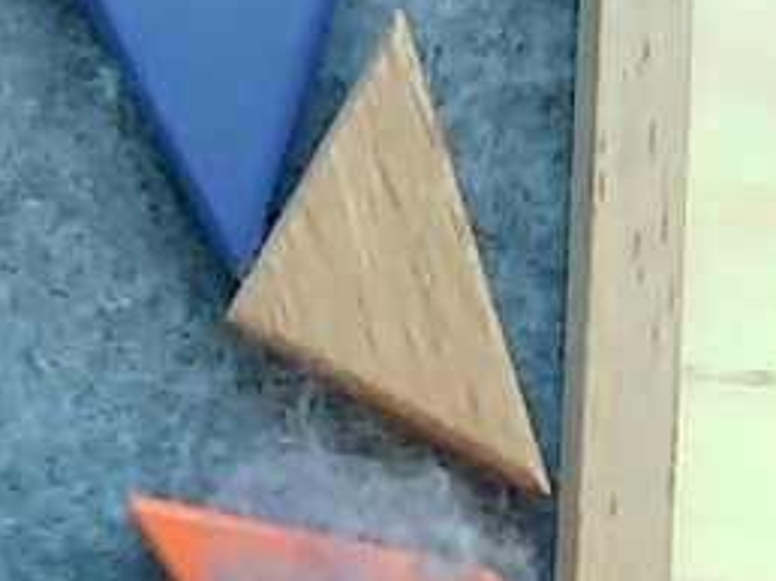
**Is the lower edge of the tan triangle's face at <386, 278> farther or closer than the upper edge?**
closer

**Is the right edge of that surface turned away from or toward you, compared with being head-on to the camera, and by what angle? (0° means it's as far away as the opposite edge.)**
6 degrees away

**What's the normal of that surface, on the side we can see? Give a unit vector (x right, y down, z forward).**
(0.10, -0.21, -0.97)

